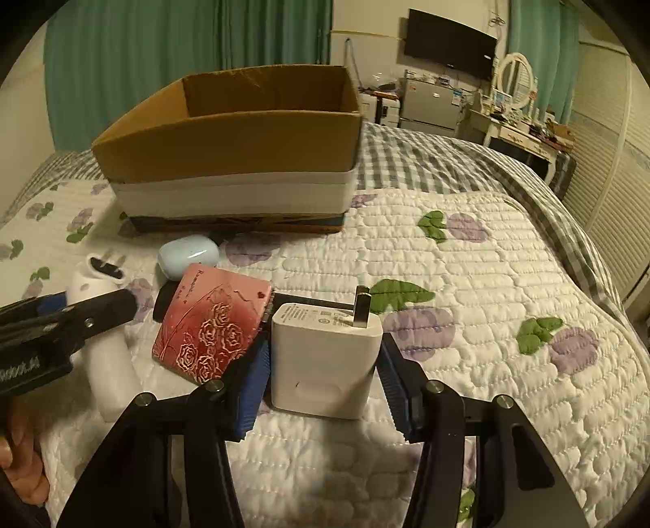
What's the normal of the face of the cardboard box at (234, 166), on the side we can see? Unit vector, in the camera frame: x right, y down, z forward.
x=0.03, y=0.80, z=-0.59
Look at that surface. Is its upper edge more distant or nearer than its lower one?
nearer
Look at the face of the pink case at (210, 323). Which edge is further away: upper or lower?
the upper edge
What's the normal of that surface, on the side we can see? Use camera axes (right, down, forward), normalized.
x=-0.06, y=-0.52, z=-0.85
